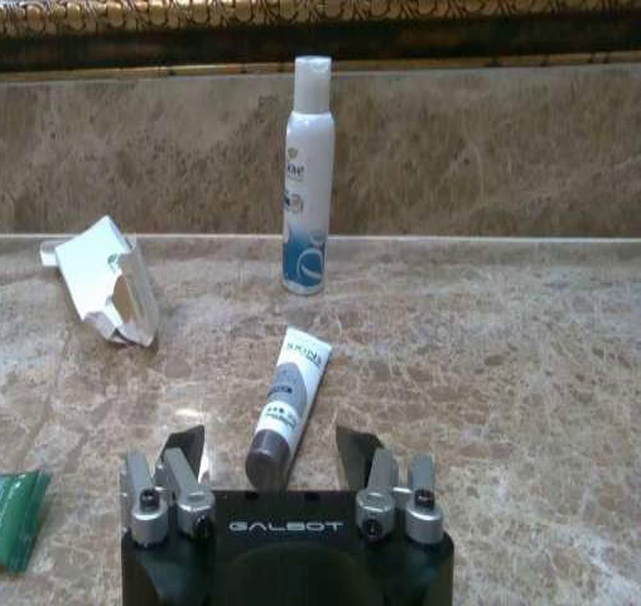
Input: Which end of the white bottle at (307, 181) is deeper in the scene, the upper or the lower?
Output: The lower end.
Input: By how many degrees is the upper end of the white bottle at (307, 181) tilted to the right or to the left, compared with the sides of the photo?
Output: To the right by 2 degrees.
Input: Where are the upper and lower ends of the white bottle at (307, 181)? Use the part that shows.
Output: (312, 57) and (303, 293)
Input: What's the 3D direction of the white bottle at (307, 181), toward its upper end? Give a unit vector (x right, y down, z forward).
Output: (0.07, -0.92, -0.38)
